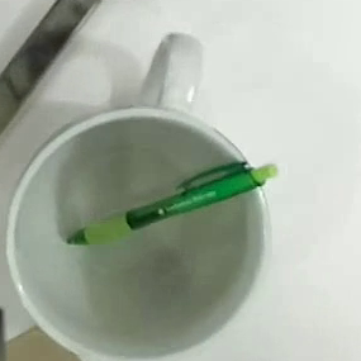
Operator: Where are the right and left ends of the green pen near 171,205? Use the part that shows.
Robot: 274,163 and 70,246
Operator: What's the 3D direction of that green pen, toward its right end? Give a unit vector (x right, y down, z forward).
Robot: x=0.79, y=-0.33, z=-0.52
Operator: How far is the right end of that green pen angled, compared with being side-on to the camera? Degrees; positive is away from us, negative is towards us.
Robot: -33
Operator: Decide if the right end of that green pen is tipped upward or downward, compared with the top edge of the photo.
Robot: up
